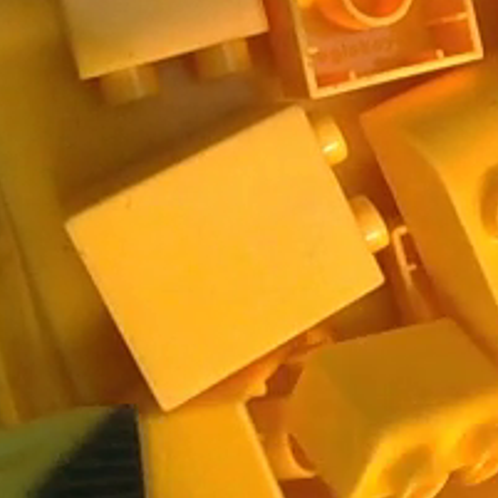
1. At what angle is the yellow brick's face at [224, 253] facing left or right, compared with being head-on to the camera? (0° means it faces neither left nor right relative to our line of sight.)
right by 9°
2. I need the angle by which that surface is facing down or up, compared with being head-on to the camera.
down by 8°
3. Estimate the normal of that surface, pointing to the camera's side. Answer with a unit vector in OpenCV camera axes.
x=0.18, y=0.13, z=-0.98
